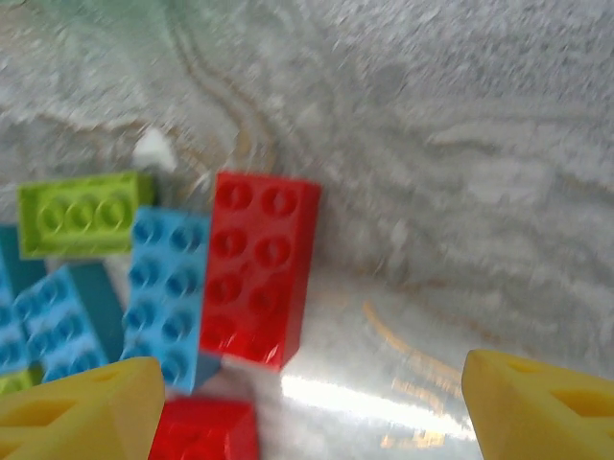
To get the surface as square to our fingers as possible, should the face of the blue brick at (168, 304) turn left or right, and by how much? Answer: Turn it 19 degrees right.
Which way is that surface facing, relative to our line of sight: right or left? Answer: Left.
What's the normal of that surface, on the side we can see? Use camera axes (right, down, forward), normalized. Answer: [-0.31, 0.06, -0.95]
